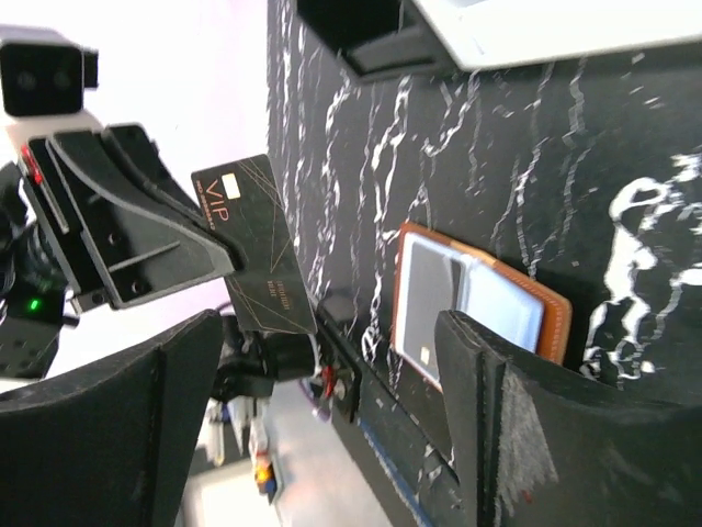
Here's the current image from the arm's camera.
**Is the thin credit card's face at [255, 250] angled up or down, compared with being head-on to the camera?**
Down

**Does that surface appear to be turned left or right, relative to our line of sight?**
Left

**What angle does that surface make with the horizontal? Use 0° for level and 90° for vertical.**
39°

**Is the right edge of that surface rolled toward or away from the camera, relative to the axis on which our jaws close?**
Toward

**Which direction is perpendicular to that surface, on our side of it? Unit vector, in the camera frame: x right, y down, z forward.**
x=-0.44, y=0.34, z=-0.83

